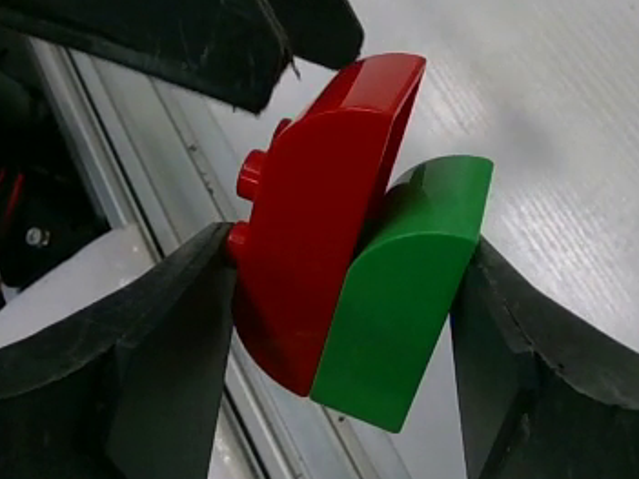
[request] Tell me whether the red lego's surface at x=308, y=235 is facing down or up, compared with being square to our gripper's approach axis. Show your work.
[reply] Normal (right, down, forward): [-0.29, 0.50, -0.82]
Fingers: [0.05, -0.84, 0.55]
Result: up
